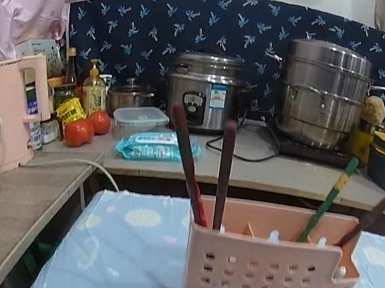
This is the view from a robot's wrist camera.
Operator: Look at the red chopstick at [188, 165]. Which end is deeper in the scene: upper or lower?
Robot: Lower.
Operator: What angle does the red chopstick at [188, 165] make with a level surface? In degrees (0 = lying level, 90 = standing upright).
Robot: 74°.
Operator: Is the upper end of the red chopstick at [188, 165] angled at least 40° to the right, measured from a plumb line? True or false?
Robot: False.
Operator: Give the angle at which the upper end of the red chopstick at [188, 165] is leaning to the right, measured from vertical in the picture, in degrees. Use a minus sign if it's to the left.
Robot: -11
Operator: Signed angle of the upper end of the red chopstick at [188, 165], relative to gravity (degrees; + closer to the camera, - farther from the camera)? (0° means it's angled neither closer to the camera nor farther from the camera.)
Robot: 4
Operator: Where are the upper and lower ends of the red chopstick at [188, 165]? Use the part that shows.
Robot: [176, 102] and [200, 228]
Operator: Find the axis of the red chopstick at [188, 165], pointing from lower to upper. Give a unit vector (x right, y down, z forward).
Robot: [-0.16, -0.92, -0.36]
